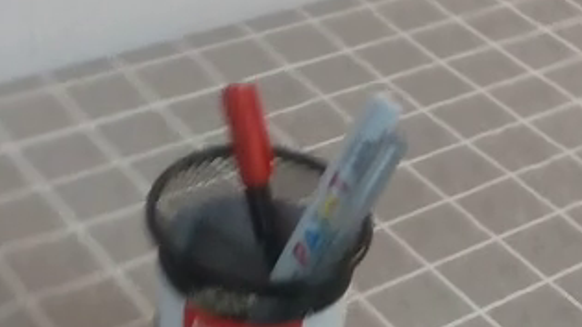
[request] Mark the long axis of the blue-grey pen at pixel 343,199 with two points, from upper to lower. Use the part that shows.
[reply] 398,104 and 289,290
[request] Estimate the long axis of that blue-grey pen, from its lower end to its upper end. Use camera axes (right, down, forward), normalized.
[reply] (0.49, -0.87, -0.09)
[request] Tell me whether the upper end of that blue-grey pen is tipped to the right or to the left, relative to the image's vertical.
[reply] To the right.
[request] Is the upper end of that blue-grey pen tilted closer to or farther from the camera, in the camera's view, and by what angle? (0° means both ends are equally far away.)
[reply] 5 degrees closer to the camera.
